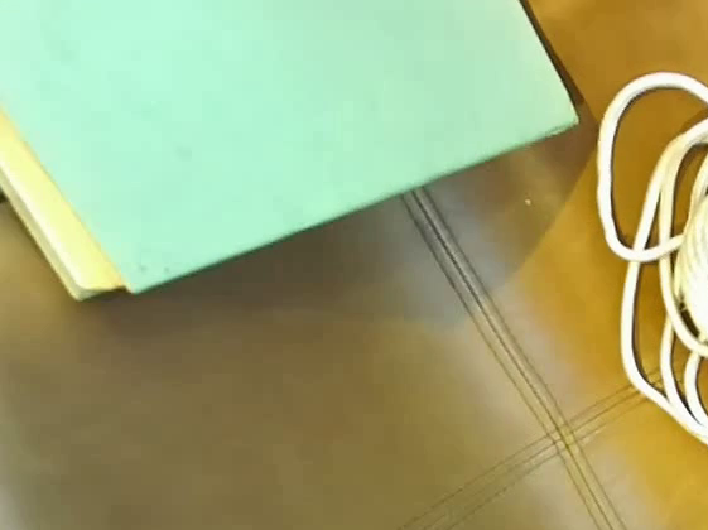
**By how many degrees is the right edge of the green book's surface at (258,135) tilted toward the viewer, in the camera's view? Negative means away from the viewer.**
-22

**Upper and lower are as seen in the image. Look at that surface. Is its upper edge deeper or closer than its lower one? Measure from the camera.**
Deeper

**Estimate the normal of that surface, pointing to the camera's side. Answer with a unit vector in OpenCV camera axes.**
[0.40, -0.28, -0.87]

